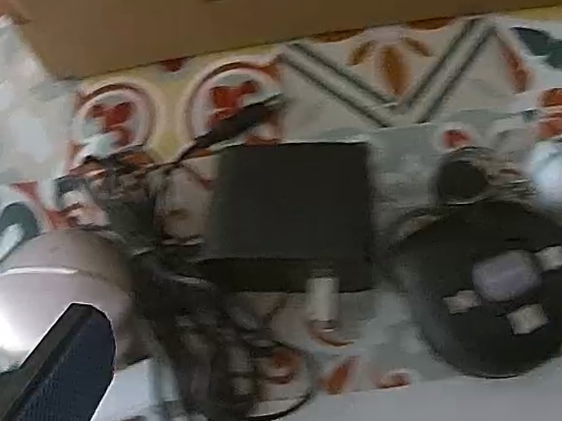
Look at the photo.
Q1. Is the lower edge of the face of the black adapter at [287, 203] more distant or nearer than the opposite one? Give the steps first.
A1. Normal (right, down, forward): x=-0.16, y=-0.46, z=-0.87
Result: Nearer

